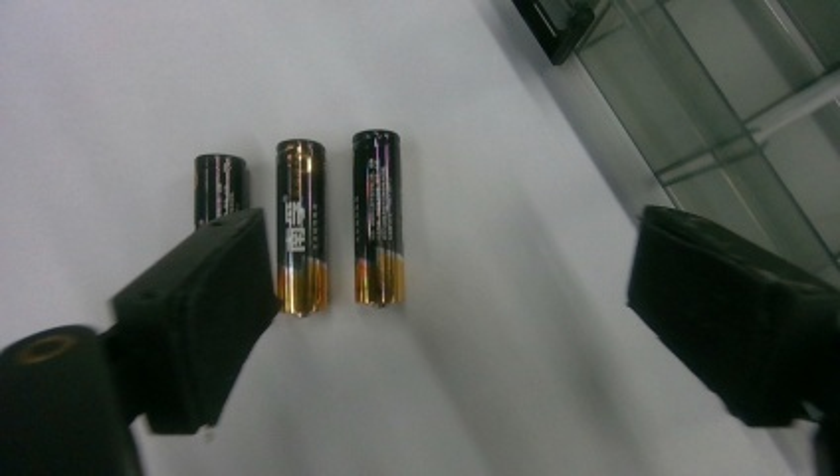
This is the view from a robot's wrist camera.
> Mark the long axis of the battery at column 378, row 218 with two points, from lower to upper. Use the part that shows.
column 381, row 306 and column 374, row 129
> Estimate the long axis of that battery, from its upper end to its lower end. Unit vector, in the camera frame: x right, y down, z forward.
(0.05, 1.00, -0.05)
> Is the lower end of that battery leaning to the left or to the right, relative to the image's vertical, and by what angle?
2° to the right
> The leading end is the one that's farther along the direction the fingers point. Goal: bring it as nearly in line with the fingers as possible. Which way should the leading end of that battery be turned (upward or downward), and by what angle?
turn it 69° downward
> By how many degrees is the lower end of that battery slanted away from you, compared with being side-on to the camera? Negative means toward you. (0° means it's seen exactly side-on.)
-6
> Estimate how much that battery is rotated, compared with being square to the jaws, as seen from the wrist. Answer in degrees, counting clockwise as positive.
-3
